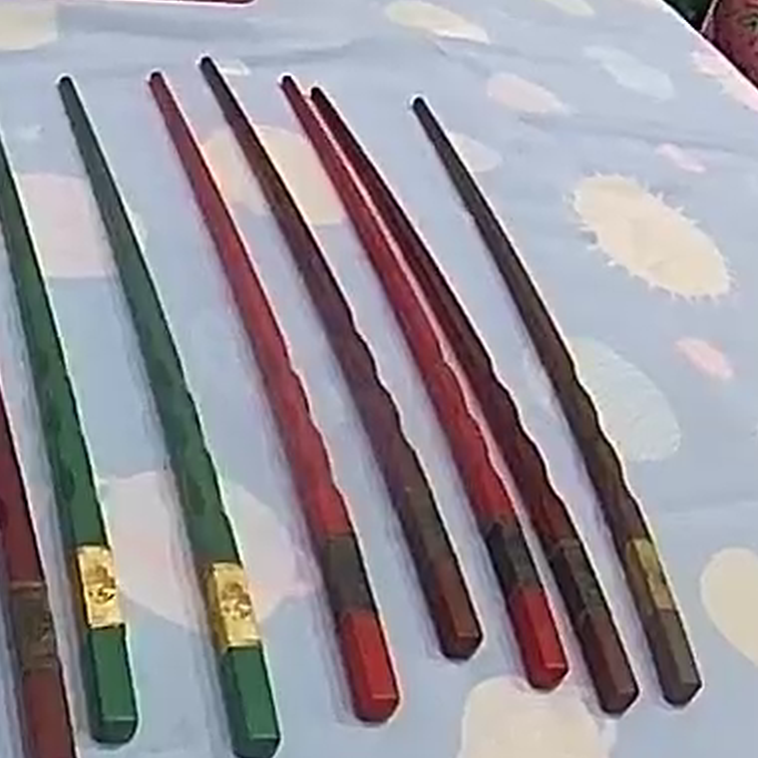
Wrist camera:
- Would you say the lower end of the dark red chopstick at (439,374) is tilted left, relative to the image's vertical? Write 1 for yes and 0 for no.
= 0
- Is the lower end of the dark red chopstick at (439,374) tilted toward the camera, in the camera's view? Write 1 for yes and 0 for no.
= 1
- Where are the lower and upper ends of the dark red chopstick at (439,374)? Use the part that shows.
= (552,687) and (288,77)
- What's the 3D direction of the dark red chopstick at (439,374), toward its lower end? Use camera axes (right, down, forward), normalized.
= [0.25, 0.64, -0.73]
